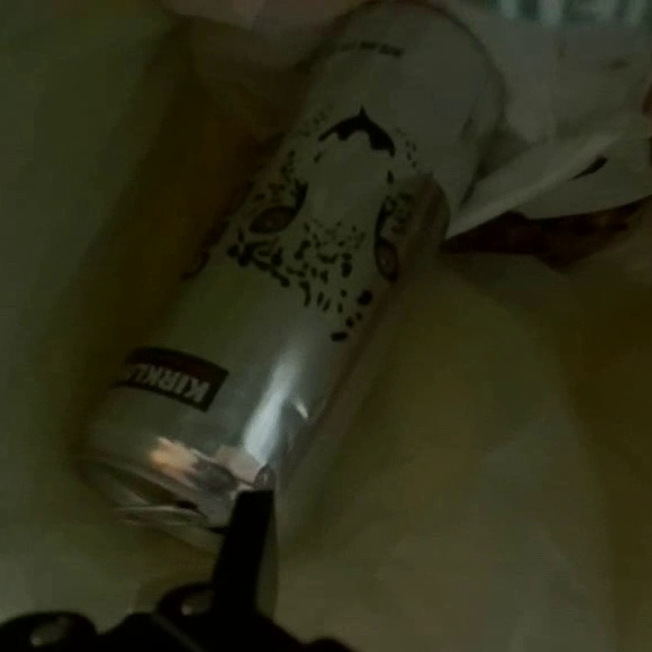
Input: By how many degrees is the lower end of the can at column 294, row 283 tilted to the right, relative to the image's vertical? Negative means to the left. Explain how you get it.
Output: Ends: lower column 136, row 521; upper column 463, row 28
Result: -34
